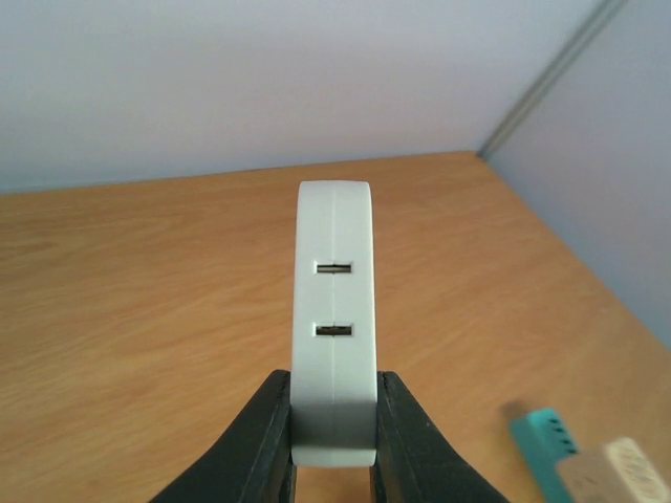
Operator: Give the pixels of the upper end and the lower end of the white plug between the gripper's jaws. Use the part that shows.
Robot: (337, 181) and (332, 467)
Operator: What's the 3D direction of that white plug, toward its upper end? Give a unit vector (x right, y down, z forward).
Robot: [0.02, -0.94, 0.33]
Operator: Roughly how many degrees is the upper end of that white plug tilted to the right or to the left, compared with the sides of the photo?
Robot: 1° right
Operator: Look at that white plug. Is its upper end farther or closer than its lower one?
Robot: farther
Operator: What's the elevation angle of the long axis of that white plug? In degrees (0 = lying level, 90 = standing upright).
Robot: 21°
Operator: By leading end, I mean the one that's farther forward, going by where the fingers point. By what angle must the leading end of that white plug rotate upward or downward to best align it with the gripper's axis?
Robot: turn it 44° down
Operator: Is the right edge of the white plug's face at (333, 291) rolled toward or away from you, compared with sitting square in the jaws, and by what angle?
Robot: 5° away
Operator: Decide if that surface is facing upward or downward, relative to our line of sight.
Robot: up
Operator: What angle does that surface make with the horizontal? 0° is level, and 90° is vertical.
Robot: 28°
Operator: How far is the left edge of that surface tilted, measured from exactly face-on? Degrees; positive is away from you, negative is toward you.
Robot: -5
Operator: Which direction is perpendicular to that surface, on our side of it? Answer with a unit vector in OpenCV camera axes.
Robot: [0.09, -0.35, -0.93]
